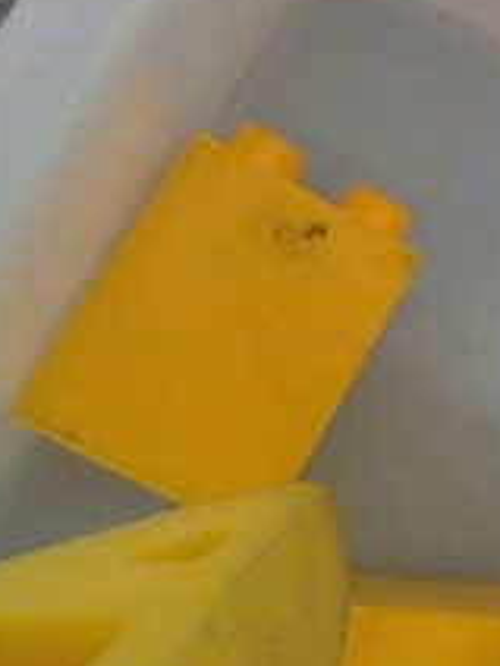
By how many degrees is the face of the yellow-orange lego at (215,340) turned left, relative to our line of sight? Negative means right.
3
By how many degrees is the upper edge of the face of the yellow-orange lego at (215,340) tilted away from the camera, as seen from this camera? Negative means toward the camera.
1
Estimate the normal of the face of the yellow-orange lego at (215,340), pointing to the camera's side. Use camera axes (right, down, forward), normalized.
[-0.02, -0.02, -1.00]
